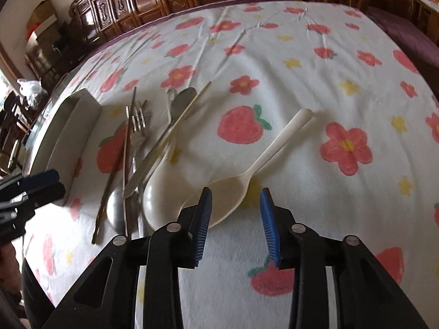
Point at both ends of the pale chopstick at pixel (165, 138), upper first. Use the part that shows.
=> (210, 82) and (125, 199)
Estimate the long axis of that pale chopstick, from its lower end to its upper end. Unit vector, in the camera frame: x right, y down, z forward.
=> (0.51, -0.83, 0.24)
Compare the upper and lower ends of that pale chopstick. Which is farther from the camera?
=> the upper end
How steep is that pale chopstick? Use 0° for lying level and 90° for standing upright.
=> 0 deg
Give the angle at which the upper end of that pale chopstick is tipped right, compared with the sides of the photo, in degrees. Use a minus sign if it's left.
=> 36
